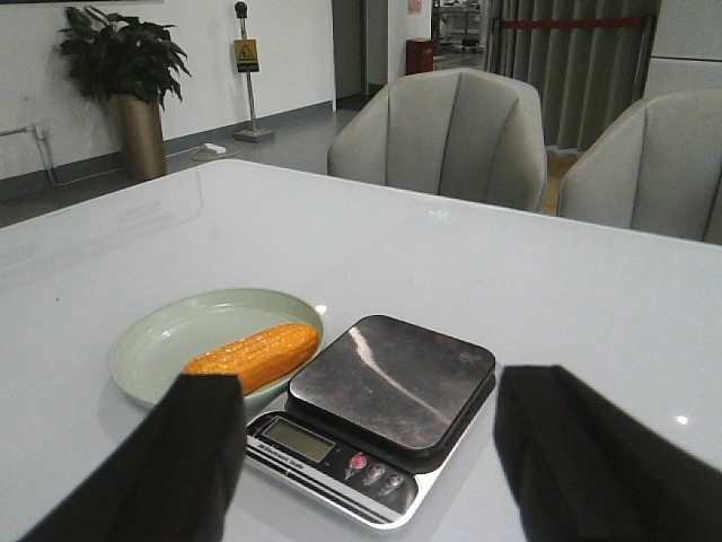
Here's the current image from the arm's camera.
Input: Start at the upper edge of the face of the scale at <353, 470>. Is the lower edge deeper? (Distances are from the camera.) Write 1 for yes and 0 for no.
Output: 0
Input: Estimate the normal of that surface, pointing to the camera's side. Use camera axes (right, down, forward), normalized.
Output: x=-0.09, y=-0.85, z=-0.52
